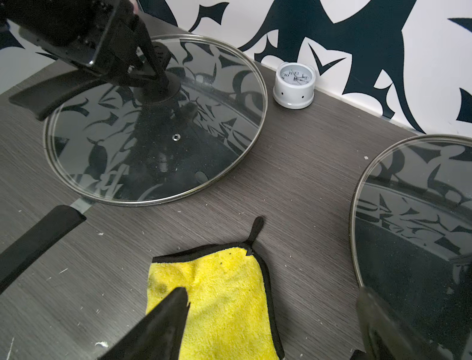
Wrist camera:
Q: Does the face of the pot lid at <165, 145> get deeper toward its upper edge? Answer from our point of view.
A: Yes
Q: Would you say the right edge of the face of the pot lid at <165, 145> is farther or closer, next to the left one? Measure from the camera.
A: Closer
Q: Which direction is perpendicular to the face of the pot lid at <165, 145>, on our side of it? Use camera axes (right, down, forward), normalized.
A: [-0.13, -0.43, -0.89]
